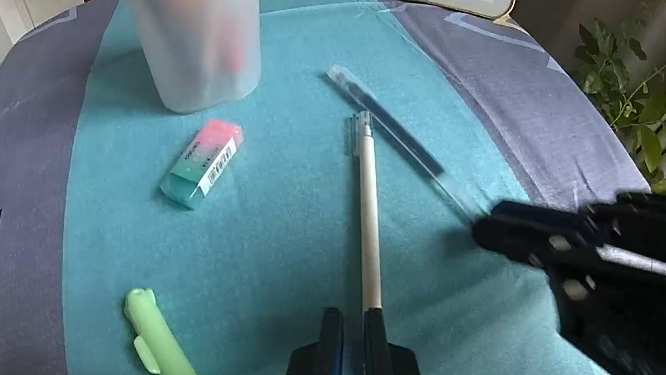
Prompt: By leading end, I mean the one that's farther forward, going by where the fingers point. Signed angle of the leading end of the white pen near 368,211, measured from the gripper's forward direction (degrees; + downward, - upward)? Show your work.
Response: Ends: upper 364,111; lower 373,312
Axis, lower to upper (right, down, forward): [0.01, -0.83, 0.55]
Fingers: [0.06, -0.13, 0.99]
Result: -49

